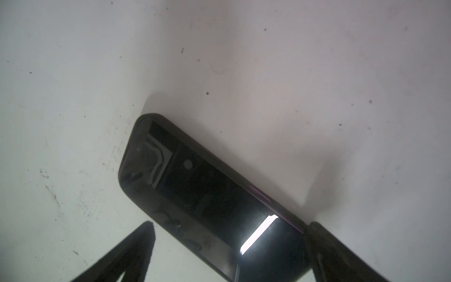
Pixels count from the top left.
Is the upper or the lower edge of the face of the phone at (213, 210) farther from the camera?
the lower edge
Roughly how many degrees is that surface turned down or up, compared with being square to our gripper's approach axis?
11 degrees up
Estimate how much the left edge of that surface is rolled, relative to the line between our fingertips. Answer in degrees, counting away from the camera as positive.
16
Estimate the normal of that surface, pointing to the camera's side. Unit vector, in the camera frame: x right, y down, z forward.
(-0.28, 0.26, -0.92)
